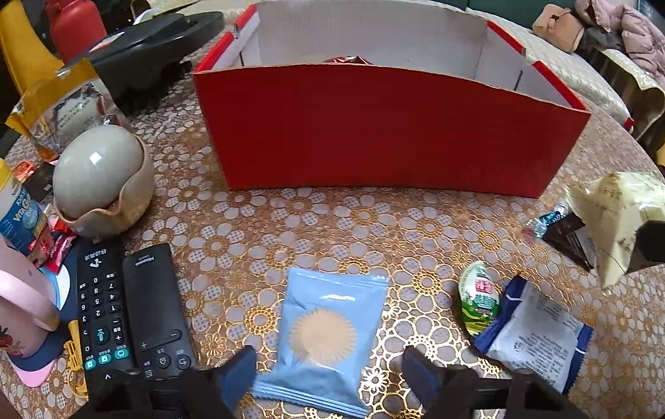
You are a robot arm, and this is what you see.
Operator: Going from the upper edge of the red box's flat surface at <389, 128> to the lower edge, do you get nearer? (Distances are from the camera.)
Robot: No
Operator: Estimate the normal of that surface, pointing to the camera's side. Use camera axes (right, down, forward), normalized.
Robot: x=0.01, y=0.81, z=-0.58
